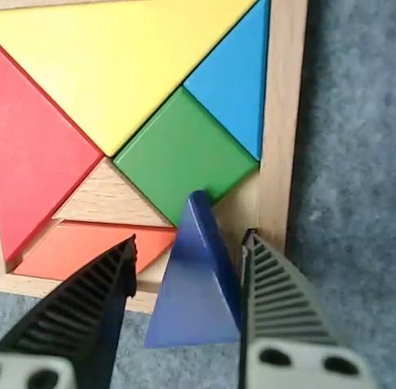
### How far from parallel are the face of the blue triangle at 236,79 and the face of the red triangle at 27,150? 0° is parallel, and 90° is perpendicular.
2°

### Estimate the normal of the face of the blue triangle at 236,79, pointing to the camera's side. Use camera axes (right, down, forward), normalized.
x=-0.15, y=0.30, z=-0.94

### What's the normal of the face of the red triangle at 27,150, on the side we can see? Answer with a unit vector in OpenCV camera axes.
x=-0.18, y=0.28, z=-0.94

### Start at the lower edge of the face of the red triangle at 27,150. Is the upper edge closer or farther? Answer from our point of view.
Closer

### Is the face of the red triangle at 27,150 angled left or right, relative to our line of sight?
Left

